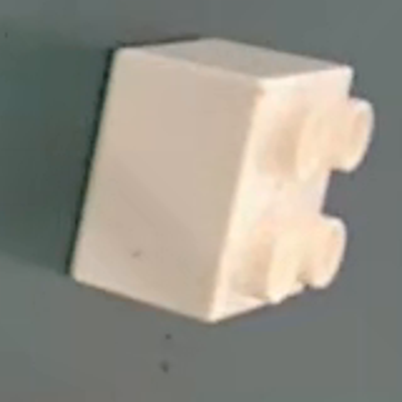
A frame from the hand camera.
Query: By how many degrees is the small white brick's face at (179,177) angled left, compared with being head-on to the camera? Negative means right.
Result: 21
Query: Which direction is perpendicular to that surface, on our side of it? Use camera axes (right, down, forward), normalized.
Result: [-0.35, 0.05, -0.93]
